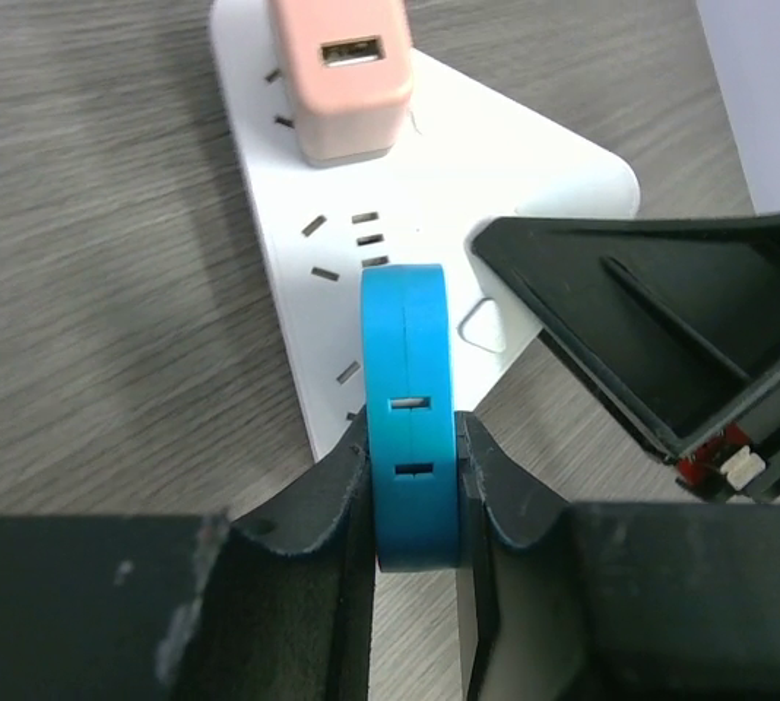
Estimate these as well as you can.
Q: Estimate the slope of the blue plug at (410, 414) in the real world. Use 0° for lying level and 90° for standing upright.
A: 3 degrees
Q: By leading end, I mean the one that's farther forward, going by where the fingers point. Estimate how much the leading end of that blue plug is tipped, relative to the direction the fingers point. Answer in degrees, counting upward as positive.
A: 41
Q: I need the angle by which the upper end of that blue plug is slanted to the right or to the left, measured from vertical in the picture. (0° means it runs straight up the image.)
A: 4 degrees to the left
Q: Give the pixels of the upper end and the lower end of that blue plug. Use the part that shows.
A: (400, 264) and (421, 571)
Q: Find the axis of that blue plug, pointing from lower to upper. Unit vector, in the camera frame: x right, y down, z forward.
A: (-0.07, -1.00, -0.02)
